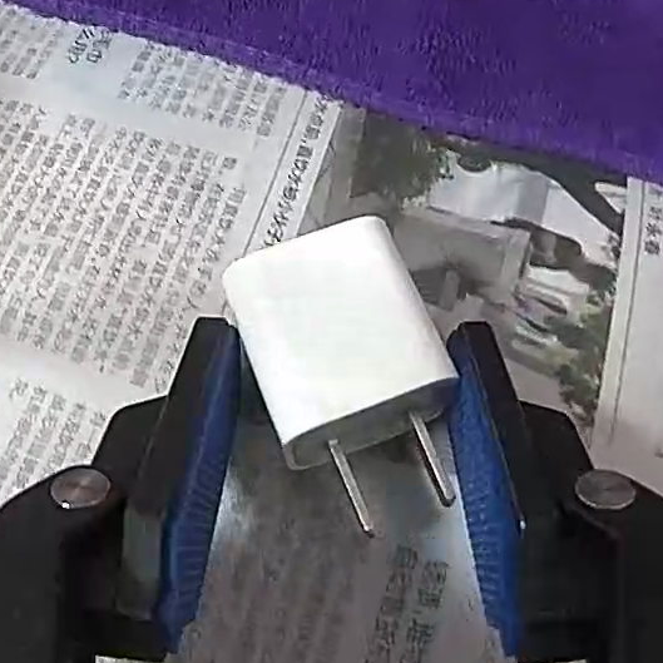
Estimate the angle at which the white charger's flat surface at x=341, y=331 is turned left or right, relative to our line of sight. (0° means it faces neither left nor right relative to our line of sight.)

Left by 2°

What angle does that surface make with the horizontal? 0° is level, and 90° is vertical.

2°

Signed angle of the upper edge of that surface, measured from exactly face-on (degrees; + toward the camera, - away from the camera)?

-22

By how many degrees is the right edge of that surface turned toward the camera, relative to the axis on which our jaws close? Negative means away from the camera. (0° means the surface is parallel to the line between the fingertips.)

2

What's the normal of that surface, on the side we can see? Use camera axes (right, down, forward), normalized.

(-0.04, -0.38, -0.93)

